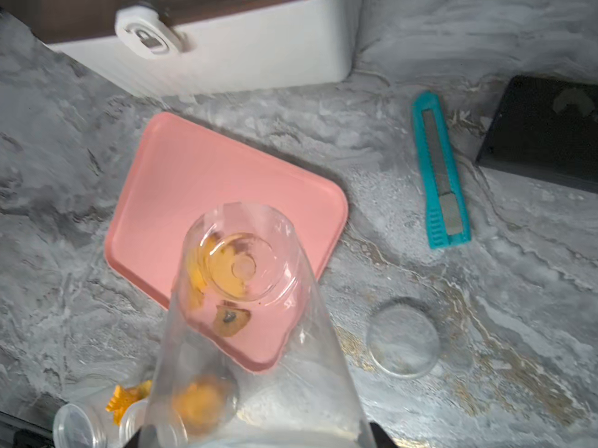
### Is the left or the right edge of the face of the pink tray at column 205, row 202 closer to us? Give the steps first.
Normal (right, down, forward): (-0.28, -0.16, -0.95)
Result: right

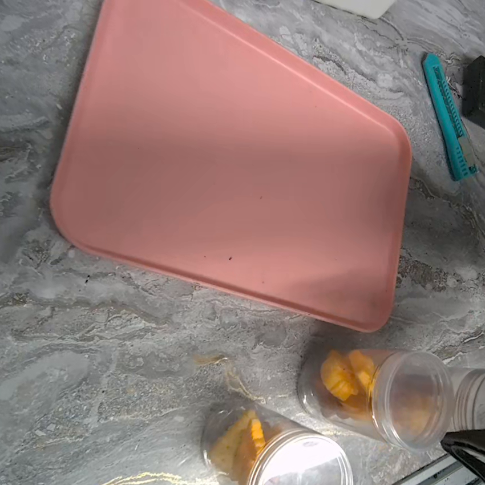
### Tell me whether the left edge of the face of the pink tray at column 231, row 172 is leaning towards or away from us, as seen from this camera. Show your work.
Normal (right, down, forward): (0.35, -0.24, -0.91)
Result: towards

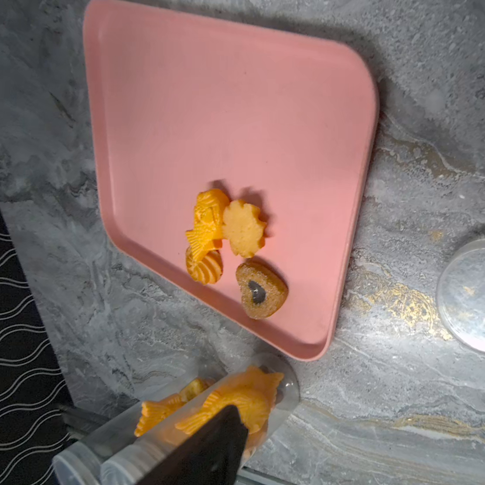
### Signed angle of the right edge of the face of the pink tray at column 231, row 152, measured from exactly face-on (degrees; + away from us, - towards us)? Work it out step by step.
Normal (right, down, forward): (-0.75, 0.21, -0.62)
Result: -51

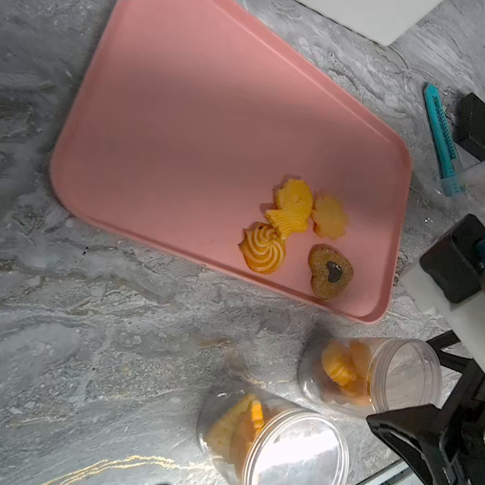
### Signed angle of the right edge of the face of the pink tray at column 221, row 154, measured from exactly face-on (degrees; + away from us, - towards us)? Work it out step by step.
Normal (right, down, forward): (0.35, -0.21, -0.91)
Result: 20

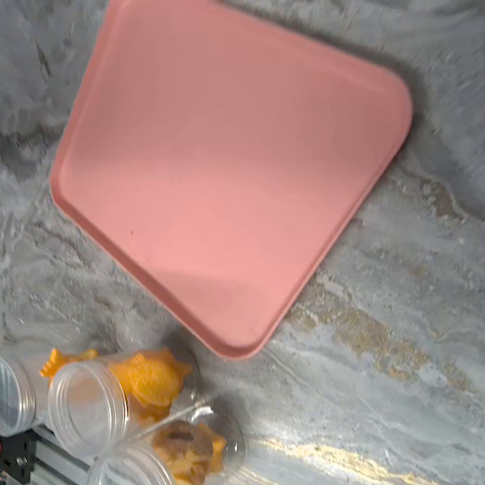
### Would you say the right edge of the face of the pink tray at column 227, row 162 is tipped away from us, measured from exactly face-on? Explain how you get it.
Normal (right, down, forward): (-0.39, -0.12, -0.91)
Result: no

